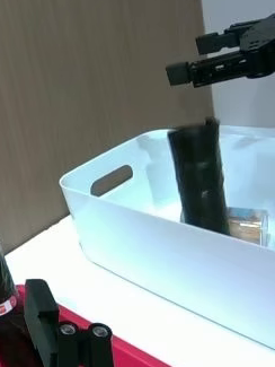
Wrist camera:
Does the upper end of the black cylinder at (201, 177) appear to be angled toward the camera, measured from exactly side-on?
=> Yep
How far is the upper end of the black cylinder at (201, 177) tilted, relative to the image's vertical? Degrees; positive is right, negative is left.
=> -10
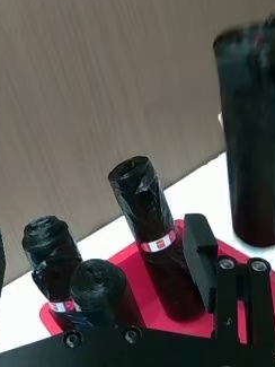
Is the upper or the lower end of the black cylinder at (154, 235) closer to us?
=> The upper end
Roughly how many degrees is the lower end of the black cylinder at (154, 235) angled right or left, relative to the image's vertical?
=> Right by 22°
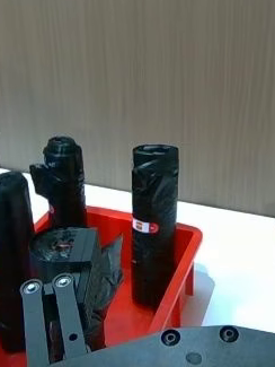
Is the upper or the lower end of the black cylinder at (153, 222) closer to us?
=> The upper end
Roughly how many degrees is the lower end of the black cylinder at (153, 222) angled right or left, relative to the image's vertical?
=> Left by 1°
